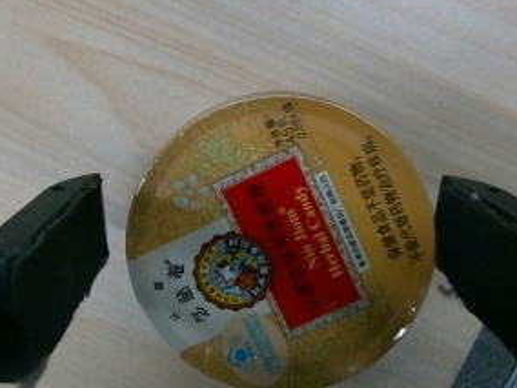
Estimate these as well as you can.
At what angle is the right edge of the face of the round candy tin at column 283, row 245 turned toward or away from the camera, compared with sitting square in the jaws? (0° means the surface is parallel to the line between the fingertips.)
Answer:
toward by 2°
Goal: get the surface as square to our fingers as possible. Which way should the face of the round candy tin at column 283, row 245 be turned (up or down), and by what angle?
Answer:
turn it down by 11°
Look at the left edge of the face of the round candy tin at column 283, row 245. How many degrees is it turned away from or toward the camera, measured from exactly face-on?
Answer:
toward by 5°
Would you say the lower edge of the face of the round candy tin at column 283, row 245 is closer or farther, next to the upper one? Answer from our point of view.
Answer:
farther
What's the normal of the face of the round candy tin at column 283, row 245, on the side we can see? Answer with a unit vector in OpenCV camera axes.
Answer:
x=0.03, y=0.18, z=-0.98
